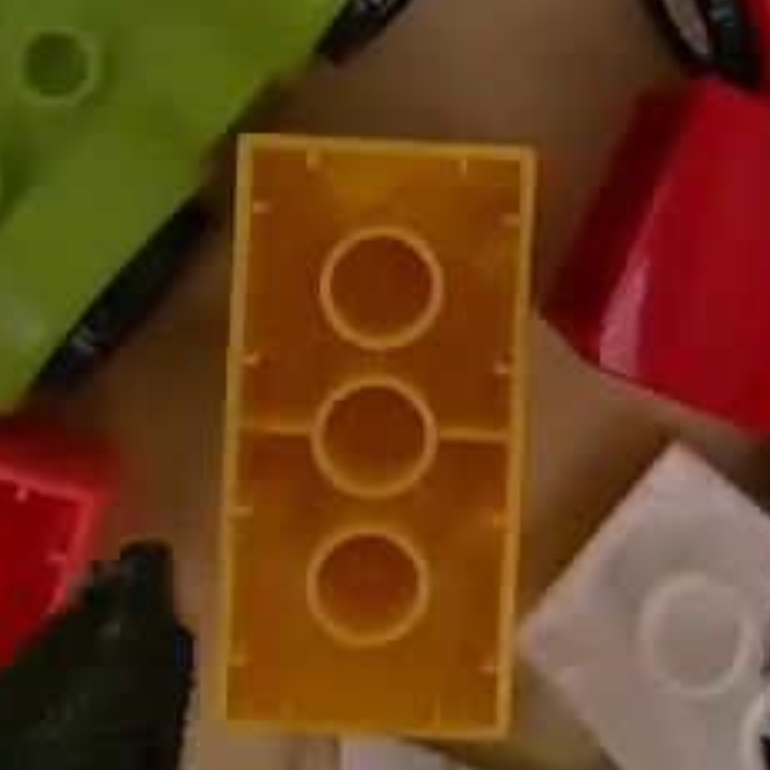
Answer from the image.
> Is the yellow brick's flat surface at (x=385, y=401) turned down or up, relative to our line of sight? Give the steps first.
Normal (right, down, forward): [-0.06, 0.15, -0.99]
Result: down
